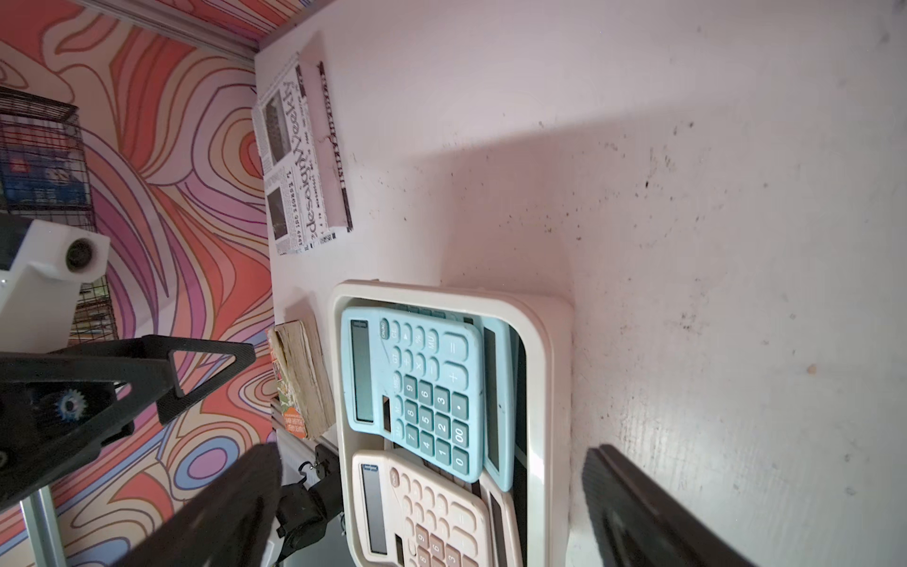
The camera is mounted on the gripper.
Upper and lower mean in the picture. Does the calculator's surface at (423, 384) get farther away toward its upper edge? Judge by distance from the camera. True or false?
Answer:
False
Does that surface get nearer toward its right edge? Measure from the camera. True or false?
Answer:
True
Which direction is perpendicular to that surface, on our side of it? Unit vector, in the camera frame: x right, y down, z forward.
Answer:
(-0.59, 0.13, -0.80)
